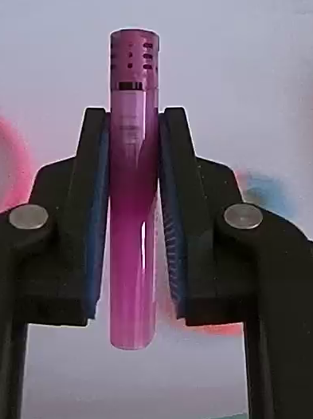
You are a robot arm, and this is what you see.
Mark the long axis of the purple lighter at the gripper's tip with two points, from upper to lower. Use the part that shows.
<135, 30> and <130, 349>
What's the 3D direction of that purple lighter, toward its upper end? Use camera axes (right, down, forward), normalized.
(0.02, -0.96, -0.28)
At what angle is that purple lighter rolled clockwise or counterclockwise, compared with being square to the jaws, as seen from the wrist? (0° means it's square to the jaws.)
1 degree clockwise
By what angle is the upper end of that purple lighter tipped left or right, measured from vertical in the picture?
1 degree right
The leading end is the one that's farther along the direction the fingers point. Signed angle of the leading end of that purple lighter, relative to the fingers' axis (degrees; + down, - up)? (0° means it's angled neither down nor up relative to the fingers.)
-66
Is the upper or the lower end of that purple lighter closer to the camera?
upper
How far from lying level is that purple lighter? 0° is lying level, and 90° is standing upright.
20 degrees
